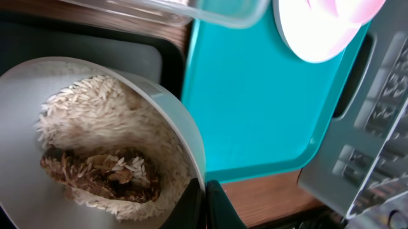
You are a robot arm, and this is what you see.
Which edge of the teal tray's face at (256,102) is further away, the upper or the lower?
lower
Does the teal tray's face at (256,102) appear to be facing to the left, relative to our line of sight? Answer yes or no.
no
